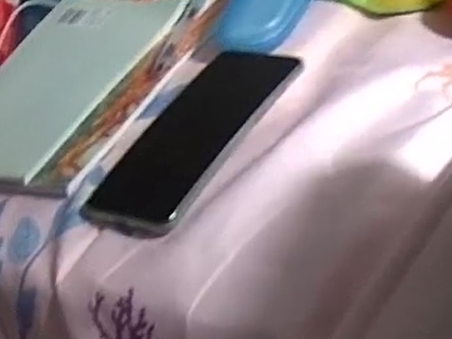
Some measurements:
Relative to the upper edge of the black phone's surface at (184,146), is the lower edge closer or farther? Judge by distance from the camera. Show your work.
Normal (right, down, forward): (-0.27, -0.73, -0.63)
Result: closer
